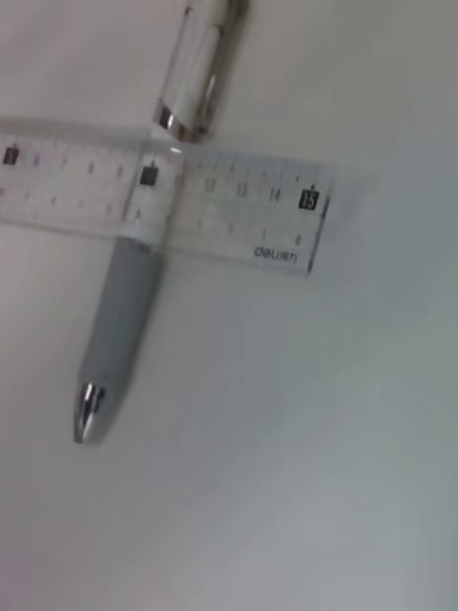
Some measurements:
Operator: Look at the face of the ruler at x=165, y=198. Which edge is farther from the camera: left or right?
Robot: the left edge
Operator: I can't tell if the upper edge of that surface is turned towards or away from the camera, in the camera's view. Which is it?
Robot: away from the camera
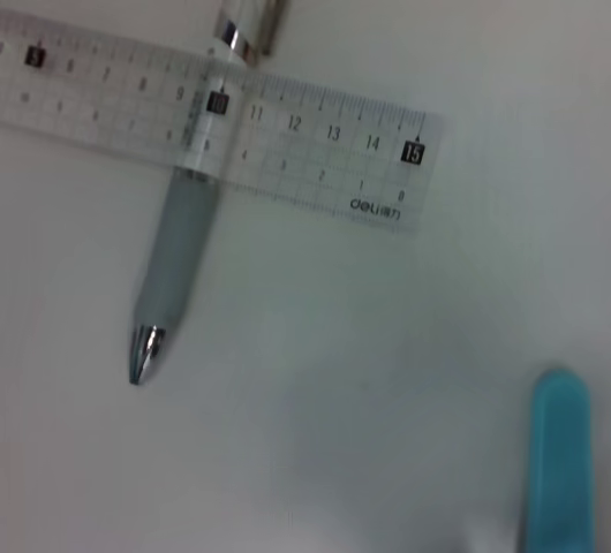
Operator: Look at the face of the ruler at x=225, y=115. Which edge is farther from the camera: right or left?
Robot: the left edge
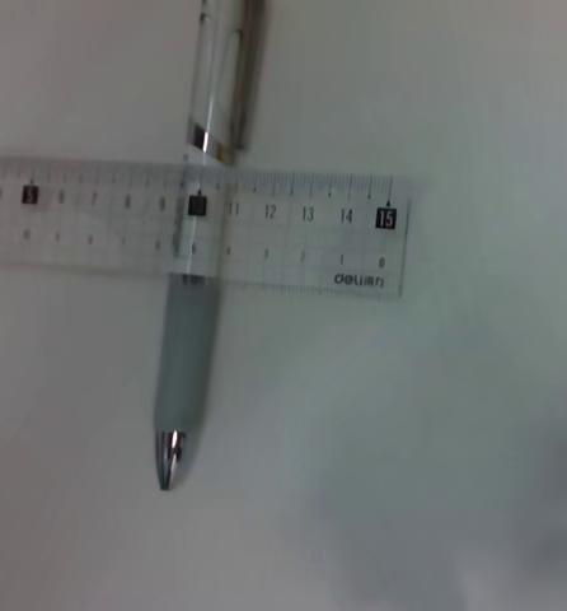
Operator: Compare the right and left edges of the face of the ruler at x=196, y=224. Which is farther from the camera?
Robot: the left edge
